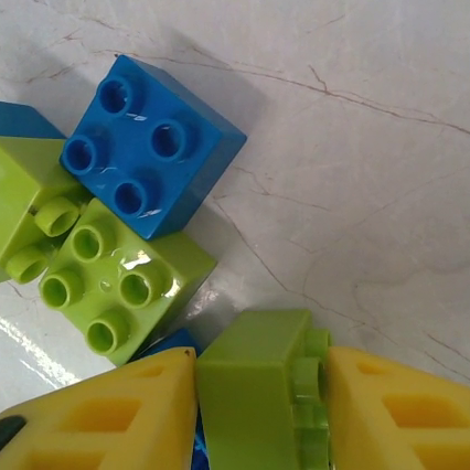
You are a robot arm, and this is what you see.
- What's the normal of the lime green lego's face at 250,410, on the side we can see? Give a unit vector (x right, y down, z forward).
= (-0.30, 0.24, -0.92)
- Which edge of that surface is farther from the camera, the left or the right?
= Left
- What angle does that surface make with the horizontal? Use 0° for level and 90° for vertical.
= 4°
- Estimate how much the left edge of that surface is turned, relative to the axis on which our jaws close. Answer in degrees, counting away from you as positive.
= 14
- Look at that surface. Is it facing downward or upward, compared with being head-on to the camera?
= Down
